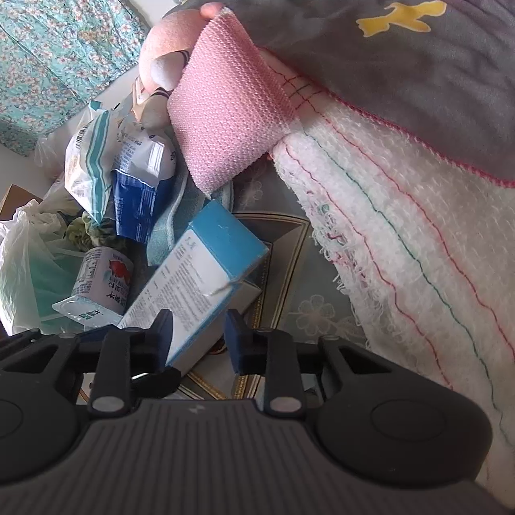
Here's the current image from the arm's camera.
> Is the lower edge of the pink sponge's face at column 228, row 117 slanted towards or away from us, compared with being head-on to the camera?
away
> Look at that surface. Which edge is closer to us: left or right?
right
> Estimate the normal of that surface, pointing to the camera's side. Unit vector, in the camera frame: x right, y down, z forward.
(-0.56, 0.47, -0.68)
